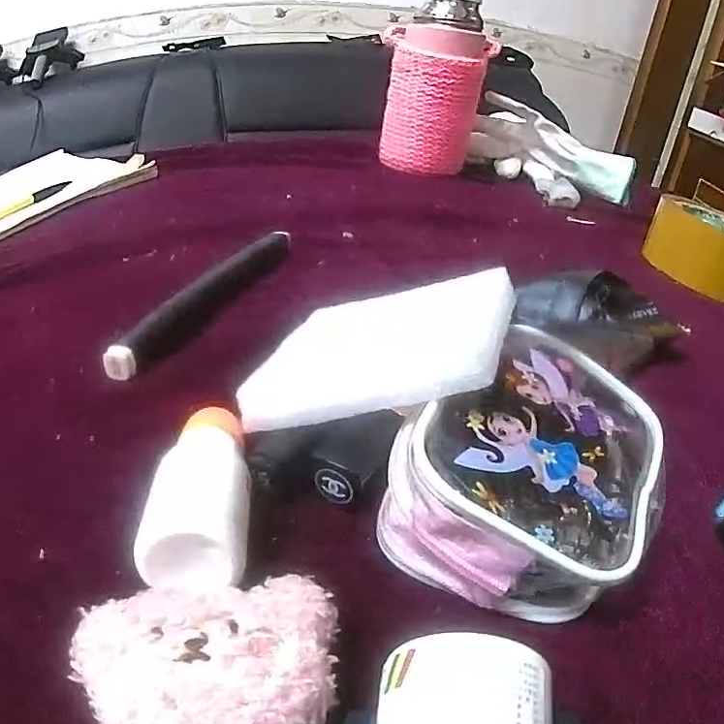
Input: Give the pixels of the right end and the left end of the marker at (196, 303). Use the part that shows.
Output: (290, 236) and (108, 377)
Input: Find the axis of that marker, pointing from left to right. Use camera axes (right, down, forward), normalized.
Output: (0.33, -0.47, 0.82)
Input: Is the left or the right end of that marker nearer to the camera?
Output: left
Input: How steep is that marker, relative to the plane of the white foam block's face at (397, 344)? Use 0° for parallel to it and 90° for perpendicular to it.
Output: 8 deg
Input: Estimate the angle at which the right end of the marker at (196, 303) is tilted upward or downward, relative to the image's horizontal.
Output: up by 38 deg
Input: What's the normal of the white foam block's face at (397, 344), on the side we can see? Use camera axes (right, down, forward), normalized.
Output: (-0.31, -0.81, -0.50)
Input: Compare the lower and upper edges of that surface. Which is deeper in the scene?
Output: upper
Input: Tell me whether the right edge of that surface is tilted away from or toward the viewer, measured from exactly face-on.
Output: toward
